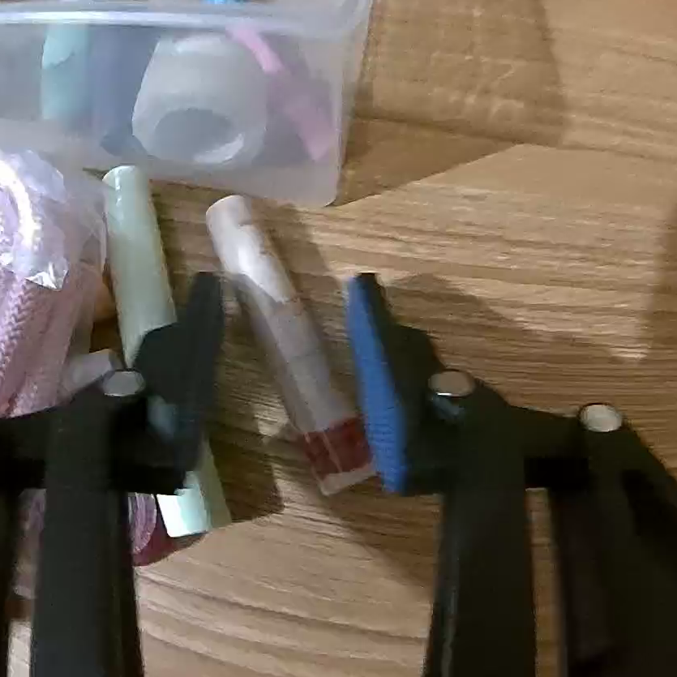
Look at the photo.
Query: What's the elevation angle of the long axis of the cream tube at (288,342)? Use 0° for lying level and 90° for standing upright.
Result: 2 degrees
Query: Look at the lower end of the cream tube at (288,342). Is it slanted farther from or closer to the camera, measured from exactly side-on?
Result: Closer
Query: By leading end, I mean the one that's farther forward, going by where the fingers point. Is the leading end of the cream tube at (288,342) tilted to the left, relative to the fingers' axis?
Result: Yep
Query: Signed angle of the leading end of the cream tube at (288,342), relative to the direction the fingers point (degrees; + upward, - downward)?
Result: 34
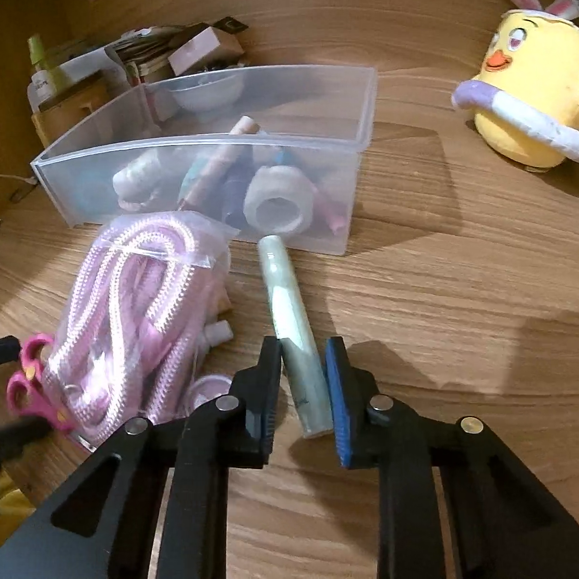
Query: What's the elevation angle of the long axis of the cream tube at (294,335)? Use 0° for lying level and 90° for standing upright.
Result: 1 degree
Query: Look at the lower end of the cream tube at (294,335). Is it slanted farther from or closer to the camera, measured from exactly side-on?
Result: Closer
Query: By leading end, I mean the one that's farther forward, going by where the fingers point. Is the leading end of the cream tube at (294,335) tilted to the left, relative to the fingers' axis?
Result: Yep
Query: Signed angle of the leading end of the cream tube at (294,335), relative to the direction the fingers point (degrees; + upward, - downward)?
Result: 35
